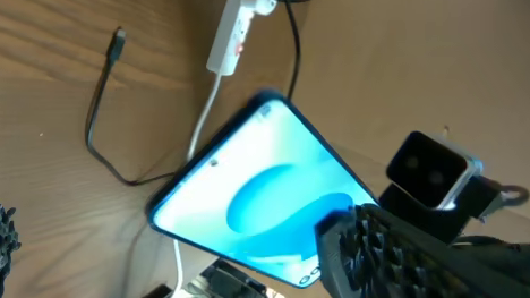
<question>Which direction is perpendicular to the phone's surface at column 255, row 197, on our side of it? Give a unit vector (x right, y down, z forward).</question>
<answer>[0.52, 0.61, -0.60]</answer>
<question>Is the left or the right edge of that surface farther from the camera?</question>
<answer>the right edge</answer>
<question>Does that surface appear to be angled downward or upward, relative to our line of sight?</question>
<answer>downward</answer>
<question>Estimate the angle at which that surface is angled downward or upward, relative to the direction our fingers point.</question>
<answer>7° downward</answer>
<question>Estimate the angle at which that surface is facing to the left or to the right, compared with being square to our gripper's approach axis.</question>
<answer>21° to the right</answer>
